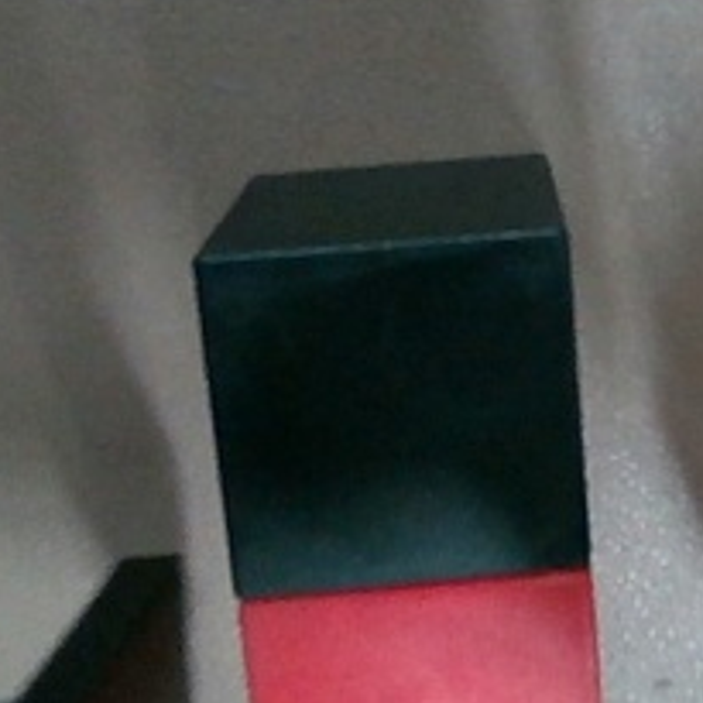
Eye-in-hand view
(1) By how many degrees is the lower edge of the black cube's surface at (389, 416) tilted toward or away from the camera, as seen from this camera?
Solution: 22 degrees away from the camera
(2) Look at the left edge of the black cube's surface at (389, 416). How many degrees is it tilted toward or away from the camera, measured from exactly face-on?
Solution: 4 degrees away from the camera
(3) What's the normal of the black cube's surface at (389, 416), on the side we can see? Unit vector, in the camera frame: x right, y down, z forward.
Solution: (-0.09, 0.33, -0.94)
